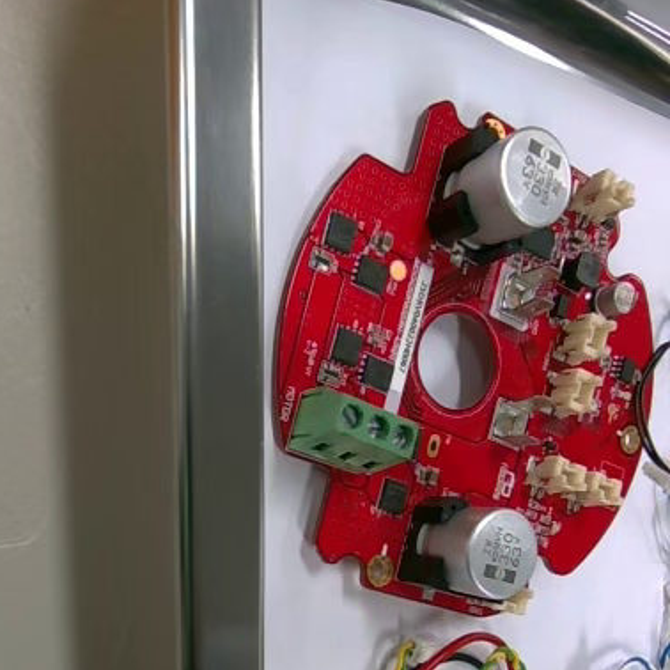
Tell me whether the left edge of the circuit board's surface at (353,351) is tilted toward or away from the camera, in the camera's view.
Toward.
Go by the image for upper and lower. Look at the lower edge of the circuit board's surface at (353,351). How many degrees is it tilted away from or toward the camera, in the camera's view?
7° toward.
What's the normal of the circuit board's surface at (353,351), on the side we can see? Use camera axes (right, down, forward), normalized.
x=0.51, y=-0.13, z=-0.85
